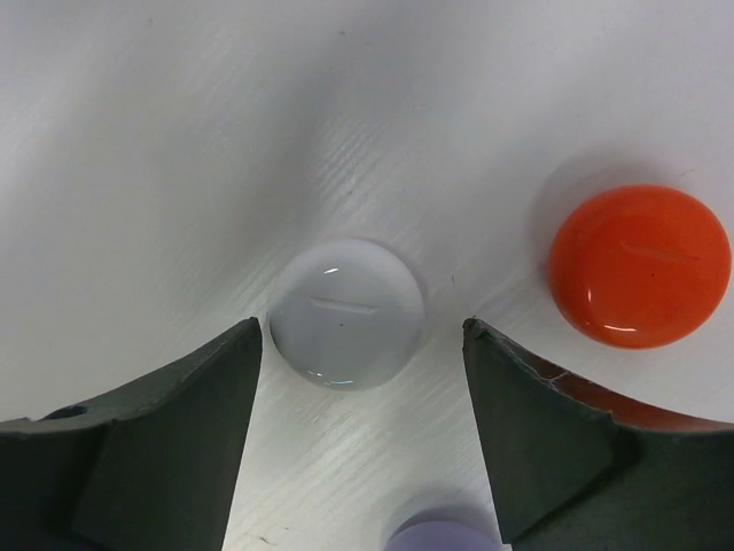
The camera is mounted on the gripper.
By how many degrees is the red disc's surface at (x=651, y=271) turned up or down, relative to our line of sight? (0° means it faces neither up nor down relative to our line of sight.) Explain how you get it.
Normal (right, down, forward): x=-0.10, y=0.15, z=-0.98
Result: Down by 9 degrees.

